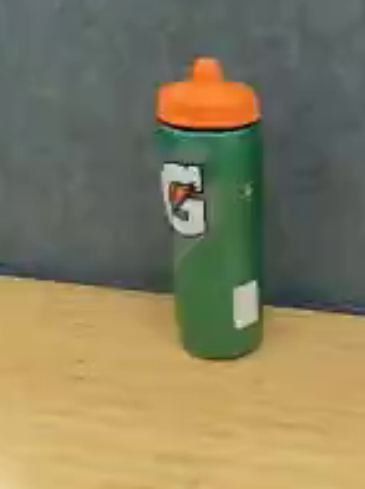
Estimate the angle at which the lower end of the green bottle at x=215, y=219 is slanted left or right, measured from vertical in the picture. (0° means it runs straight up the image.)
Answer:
Right by 3°.
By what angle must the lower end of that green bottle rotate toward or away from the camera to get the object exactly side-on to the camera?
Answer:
Turn it toward the camera by 20°.
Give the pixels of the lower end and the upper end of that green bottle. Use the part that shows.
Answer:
x=223, y=358 and x=205, y=58
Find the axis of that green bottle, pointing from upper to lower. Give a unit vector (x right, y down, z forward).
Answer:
(0.07, 0.93, 0.37)
